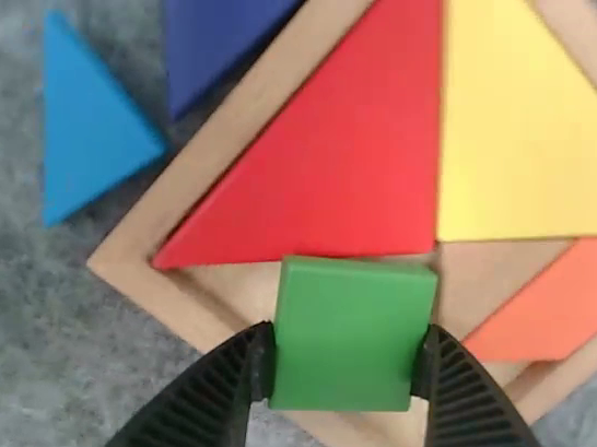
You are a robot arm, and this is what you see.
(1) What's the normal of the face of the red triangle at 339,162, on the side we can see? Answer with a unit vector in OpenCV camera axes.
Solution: [0.04, 0.23, -0.97]
